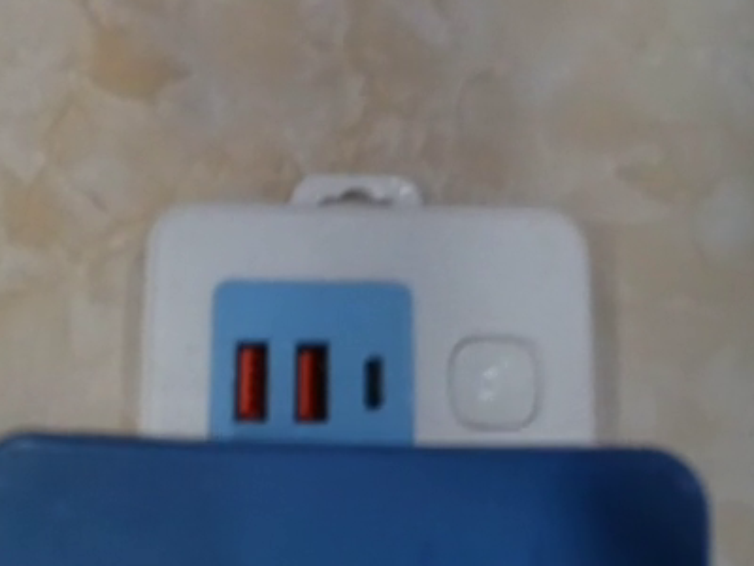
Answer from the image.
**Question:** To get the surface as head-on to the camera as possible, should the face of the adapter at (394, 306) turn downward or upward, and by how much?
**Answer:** Turn it 9 degrees down

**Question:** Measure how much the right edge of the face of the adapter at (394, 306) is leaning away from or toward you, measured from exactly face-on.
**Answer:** 10 degrees away

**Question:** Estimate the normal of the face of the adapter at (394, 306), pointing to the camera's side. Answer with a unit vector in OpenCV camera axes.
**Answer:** (0.15, -0.18, -0.97)

